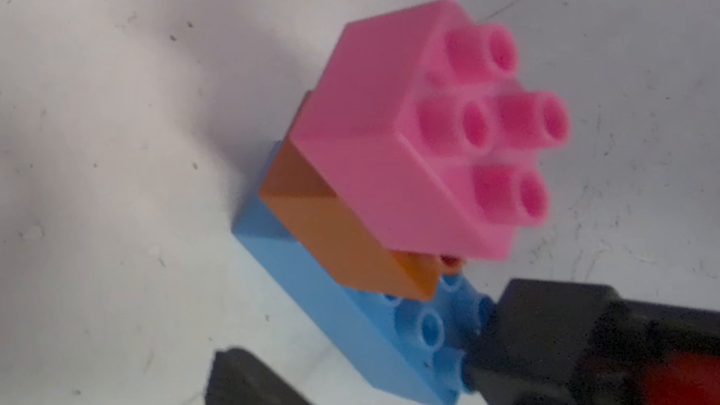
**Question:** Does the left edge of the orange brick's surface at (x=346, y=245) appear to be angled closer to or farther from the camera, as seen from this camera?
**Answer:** Farther from the camera.

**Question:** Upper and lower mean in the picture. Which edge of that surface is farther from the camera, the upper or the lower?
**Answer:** The lower edge.

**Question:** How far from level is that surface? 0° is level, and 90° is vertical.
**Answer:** 86°.

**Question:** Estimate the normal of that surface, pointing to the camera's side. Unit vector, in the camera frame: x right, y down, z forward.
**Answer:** x=-0.27, y=0.79, z=-0.55

